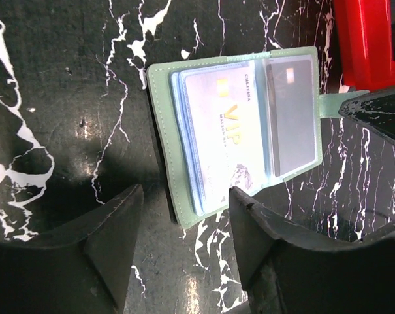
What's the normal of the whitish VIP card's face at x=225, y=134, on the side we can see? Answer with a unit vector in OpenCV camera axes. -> x=0.53, y=0.13, z=-0.84
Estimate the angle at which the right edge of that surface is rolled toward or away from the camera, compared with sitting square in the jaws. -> 29° away
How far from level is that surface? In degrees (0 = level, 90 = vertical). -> 2°
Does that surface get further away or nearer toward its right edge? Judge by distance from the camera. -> further away
